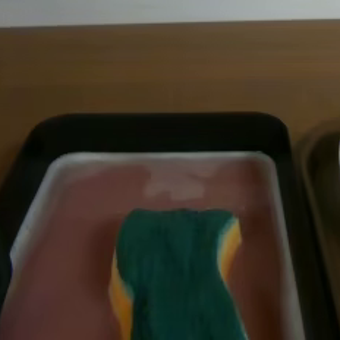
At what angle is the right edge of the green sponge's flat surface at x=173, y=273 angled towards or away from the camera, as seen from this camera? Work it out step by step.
Normal (right, down, forward): (-0.07, -0.74, -0.67)
Result: Towards the camera by 5 degrees
